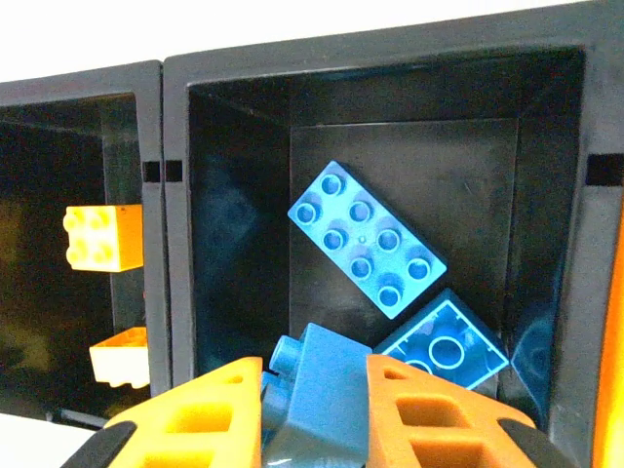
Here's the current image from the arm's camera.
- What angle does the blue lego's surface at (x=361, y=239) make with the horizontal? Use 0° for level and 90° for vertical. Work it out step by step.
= Normal (right, down, forward): [-0.29, 0.08, -0.96]
Up: [-0.33, 0.12, -0.94]
Result: 4 degrees.
